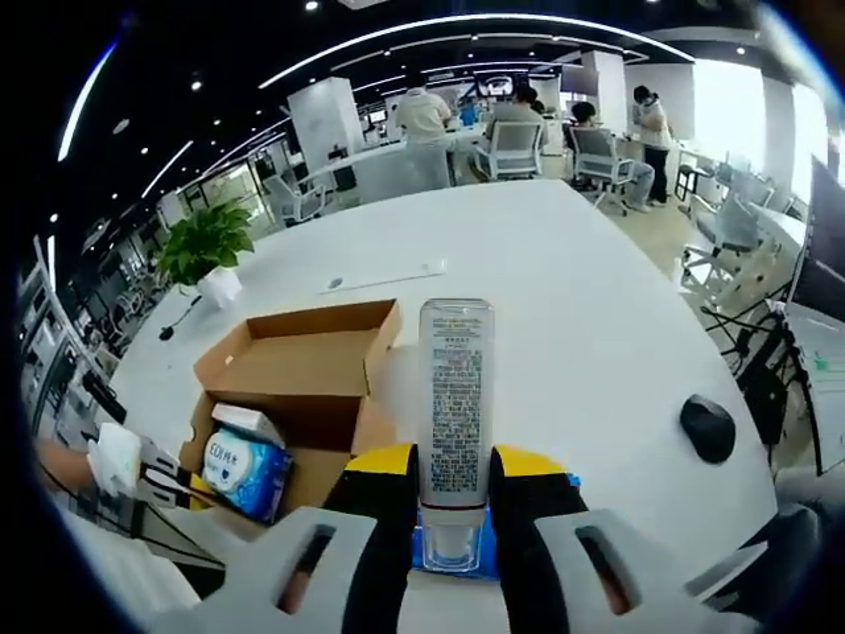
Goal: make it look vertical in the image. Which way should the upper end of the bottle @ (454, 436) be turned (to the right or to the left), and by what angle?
turn it 1 deg to the left
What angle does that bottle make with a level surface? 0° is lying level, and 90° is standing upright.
39 deg
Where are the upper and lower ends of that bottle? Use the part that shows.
(456, 298) and (450, 570)
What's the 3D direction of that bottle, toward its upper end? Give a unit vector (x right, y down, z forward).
[0.03, -0.99, 0.14]
